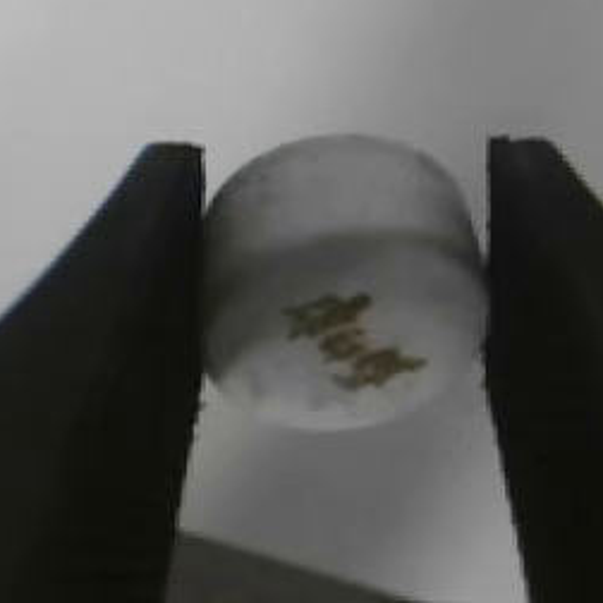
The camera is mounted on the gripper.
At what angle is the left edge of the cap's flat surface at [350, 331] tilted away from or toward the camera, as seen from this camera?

Toward the camera by 4°.

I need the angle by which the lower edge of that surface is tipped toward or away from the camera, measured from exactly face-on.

Away from the camera by 37°.

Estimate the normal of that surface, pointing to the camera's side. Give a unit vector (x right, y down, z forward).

[0.02, 0.58, -0.82]

